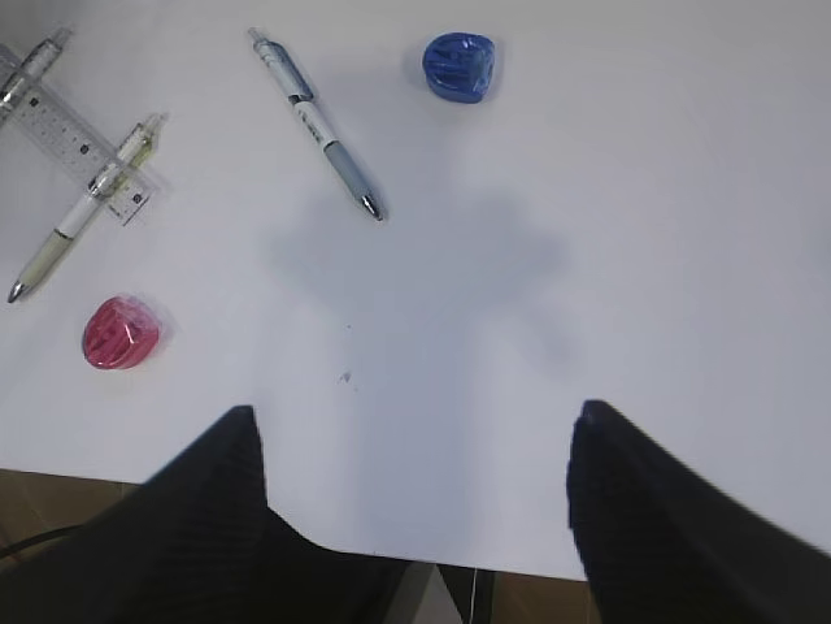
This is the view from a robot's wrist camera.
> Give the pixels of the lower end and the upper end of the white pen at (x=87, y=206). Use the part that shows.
(x=11, y=303) and (x=160, y=116)
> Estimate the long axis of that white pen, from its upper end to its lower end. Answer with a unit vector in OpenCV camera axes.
[-0.62, 0.79, 0.02]
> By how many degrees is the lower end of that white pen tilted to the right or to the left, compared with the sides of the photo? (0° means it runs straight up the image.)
Left by 38 degrees.
